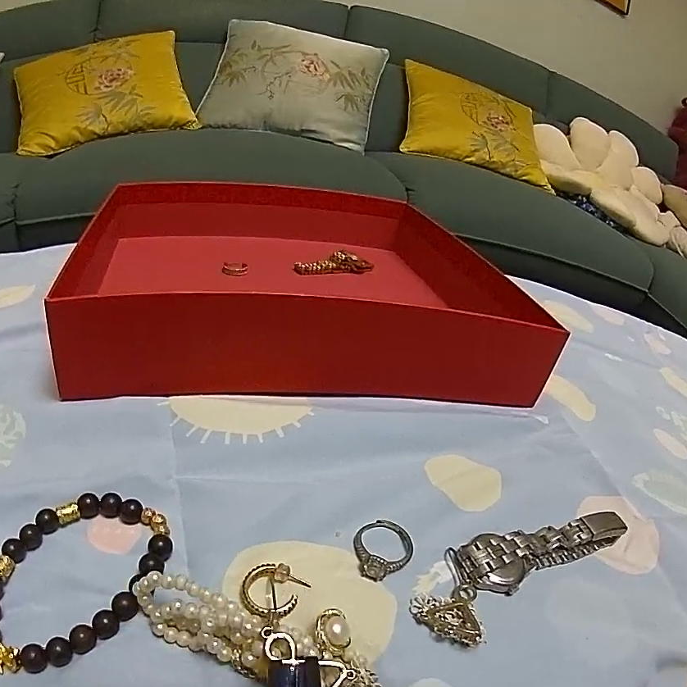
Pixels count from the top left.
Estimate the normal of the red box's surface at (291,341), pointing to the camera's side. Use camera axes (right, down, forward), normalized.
[0.24, 0.50, -0.83]
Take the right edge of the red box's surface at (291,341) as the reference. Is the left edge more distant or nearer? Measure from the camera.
Nearer.
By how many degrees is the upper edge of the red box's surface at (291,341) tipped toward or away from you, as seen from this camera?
30° toward.
